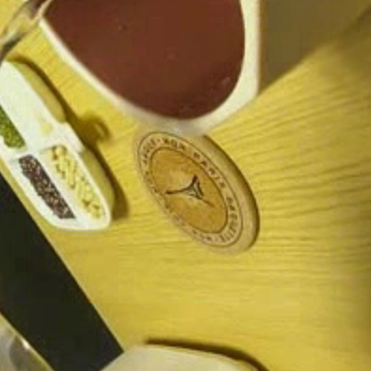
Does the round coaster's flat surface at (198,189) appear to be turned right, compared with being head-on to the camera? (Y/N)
N

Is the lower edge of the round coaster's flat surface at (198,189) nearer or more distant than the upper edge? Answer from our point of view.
more distant

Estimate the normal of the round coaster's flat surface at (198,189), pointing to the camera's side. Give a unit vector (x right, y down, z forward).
[-0.69, 0.55, -0.47]

